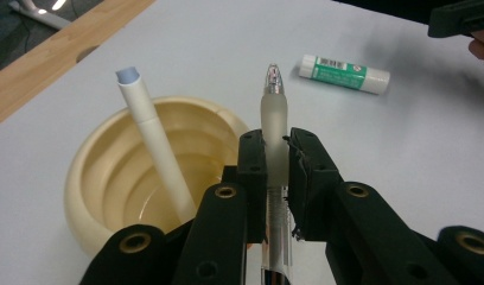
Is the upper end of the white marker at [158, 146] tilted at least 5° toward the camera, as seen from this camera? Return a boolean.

True

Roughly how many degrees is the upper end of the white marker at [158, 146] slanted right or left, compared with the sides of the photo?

23° left.

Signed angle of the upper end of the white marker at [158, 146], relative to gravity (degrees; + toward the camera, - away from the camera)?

-39

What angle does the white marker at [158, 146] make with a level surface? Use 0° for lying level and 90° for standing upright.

51°.

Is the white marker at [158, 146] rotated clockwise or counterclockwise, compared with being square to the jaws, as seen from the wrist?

Counterclockwise.

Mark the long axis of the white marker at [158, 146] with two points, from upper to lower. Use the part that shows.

[125, 68] and [189, 220]

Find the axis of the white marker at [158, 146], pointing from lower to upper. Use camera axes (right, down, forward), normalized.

x=-0.26, y=-0.90, z=-0.36

